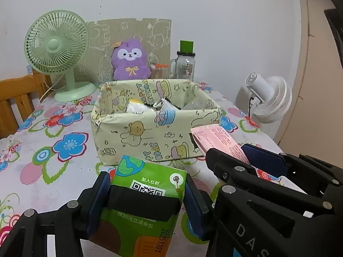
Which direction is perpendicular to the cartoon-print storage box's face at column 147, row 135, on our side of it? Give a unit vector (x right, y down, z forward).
[0.28, 0.58, -0.76]

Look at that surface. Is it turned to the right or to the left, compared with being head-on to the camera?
to the right

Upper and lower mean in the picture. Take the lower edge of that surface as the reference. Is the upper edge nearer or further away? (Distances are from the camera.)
nearer

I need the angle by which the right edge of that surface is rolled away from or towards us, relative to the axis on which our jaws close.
8 degrees away from us

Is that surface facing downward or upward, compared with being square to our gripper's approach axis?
downward

